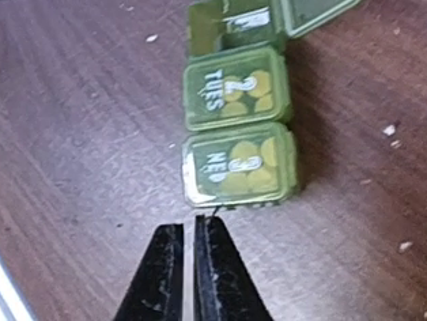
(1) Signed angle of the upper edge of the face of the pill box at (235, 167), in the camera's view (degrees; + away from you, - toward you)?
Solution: 7
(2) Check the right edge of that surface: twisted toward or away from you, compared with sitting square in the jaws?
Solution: toward
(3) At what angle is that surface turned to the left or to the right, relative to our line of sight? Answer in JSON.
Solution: {"direction": "left", "degrees": 23}
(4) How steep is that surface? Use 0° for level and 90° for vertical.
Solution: 2 deg
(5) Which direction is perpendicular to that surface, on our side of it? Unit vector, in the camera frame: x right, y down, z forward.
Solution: x=-0.43, y=-0.13, z=-0.89
